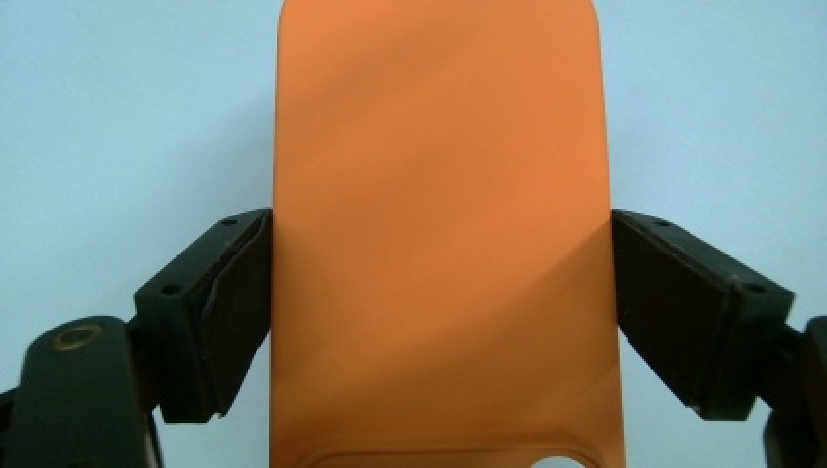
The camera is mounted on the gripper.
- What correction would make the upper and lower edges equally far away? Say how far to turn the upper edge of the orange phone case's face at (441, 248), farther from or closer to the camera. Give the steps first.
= Normal (right, down, forward): [0.02, -0.09, -1.00]
Result: turn it 3 deg closer to the camera
